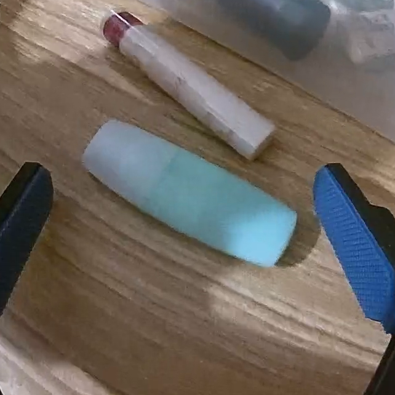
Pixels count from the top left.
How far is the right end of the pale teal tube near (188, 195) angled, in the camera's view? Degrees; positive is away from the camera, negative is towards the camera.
-9
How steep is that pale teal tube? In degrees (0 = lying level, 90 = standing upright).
1 deg
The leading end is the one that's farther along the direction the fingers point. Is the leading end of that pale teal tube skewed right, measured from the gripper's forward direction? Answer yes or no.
no
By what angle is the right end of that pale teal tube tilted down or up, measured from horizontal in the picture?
down by 29 deg
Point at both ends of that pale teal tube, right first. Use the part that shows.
(286, 246) and (92, 139)
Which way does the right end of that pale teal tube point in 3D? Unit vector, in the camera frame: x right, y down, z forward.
[0.87, 0.48, -0.12]
